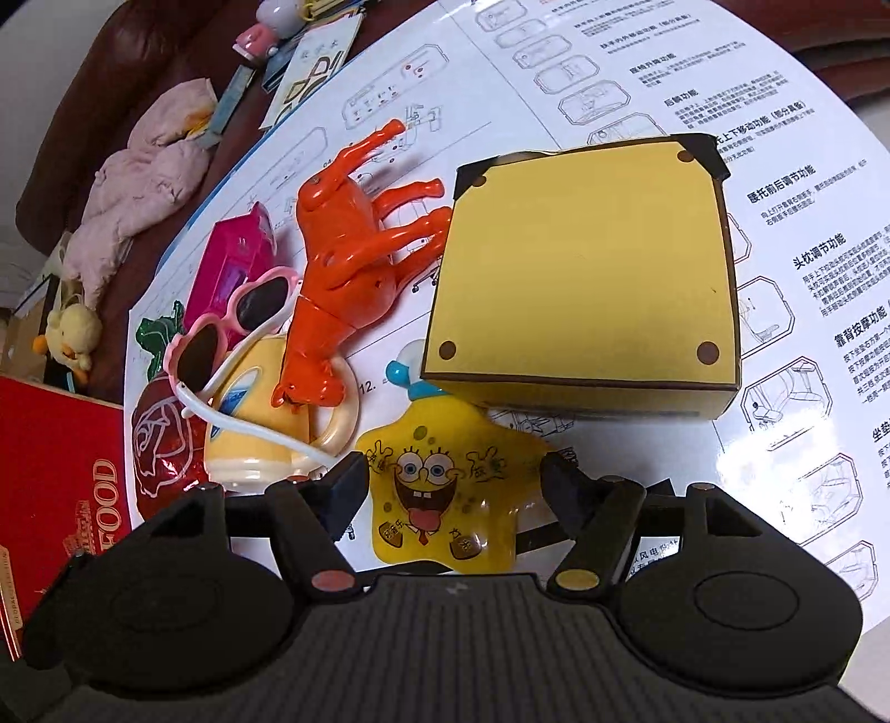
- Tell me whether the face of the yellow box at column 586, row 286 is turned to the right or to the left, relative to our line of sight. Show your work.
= Normal (right, down, forward): [-0.50, -0.29, -0.82]
Result: Left
